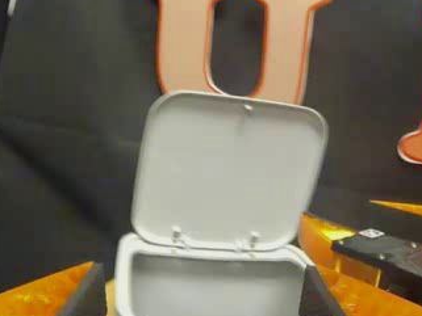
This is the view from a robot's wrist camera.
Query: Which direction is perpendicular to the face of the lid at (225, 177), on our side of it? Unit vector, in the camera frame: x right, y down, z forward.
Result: x=0.17, y=0.35, z=-0.92
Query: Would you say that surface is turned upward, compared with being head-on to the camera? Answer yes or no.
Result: No.
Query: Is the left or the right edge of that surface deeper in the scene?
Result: Right.
